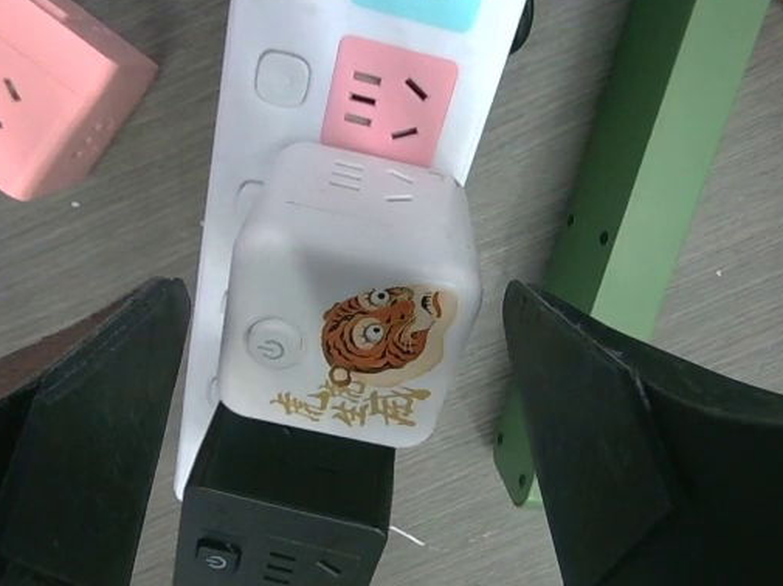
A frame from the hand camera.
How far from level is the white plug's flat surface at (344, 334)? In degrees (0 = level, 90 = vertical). 15°
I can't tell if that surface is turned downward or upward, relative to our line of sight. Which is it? down
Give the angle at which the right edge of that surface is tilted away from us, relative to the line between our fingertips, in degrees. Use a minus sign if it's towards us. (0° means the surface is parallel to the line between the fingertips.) -6
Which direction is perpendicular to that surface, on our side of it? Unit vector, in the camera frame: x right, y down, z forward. x=-0.04, y=0.52, z=-0.85
